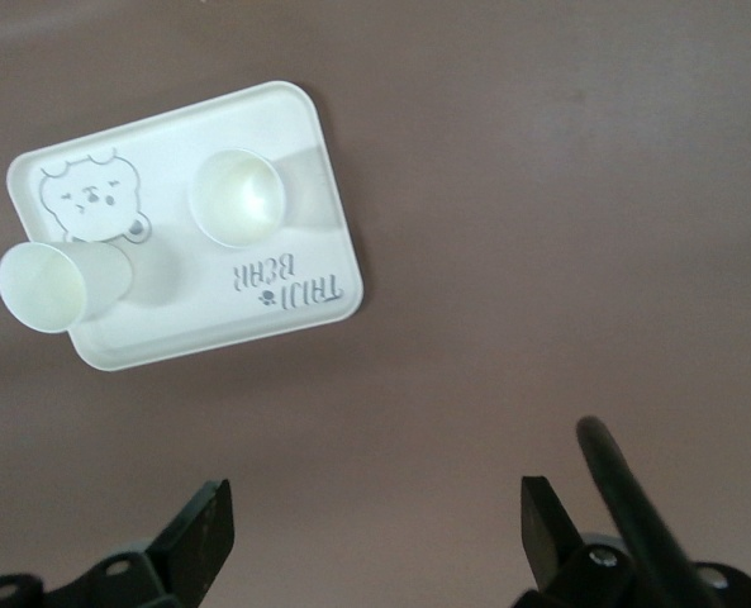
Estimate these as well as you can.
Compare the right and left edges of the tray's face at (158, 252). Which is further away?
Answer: Left.
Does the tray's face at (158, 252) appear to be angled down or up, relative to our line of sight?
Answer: Down.
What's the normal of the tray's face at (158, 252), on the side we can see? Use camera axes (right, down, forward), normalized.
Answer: [-0.14, 0.24, -0.96]
